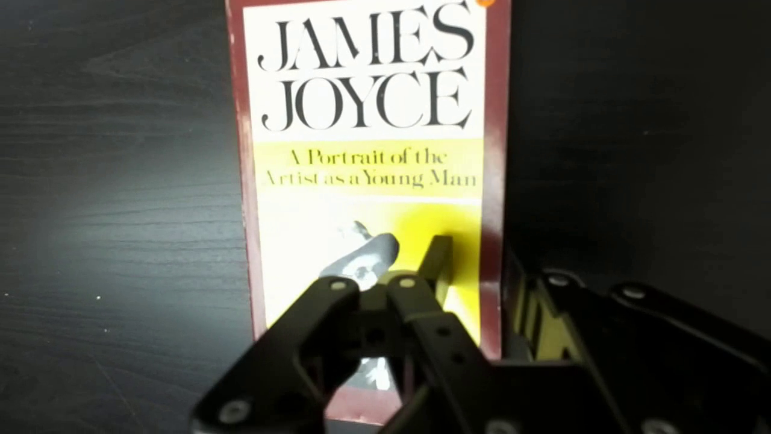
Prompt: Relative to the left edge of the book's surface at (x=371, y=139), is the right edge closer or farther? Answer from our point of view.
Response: closer

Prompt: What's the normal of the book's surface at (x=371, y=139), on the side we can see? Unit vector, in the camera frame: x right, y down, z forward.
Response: x=-0.26, y=0.18, z=-0.95

